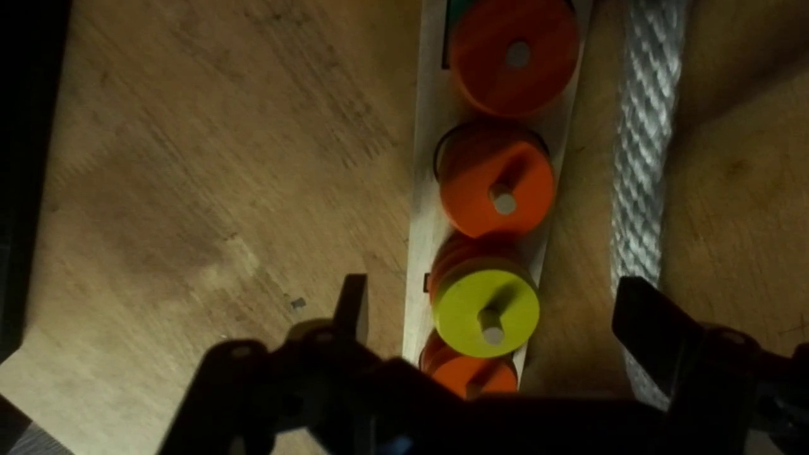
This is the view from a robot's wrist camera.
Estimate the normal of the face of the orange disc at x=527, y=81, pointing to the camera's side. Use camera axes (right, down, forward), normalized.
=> [-0.01, 0.39, -0.92]
